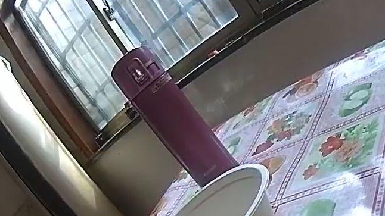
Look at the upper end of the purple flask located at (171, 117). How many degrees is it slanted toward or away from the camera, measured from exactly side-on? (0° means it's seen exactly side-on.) toward by 8 degrees
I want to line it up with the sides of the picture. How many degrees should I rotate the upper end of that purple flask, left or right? turn it right by 38 degrees
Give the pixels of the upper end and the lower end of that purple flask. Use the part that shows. (124, 54) and (221, 178)
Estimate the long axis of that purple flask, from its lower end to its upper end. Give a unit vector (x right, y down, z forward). (-0.61, -0.78, -0.15)
